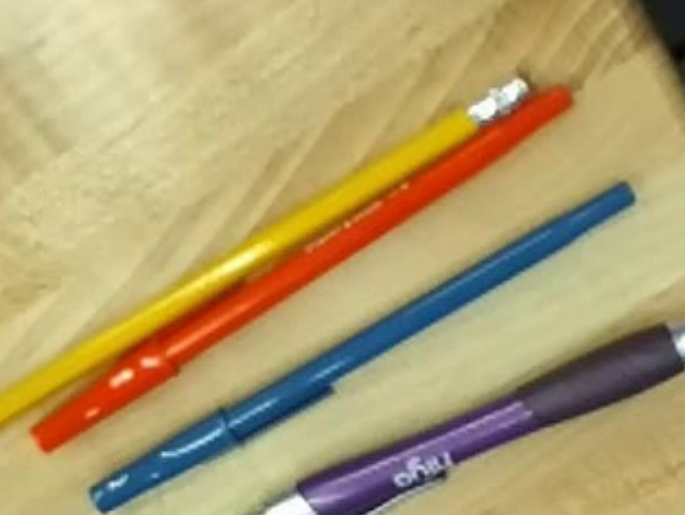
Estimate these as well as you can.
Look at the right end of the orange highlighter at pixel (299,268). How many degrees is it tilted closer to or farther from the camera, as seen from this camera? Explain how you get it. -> Ends: right (570,94); left (33,439)
Axis, left to right (right, down, forward): [0.84, -0.53, -0.06]
Result: Closer by 5 deg
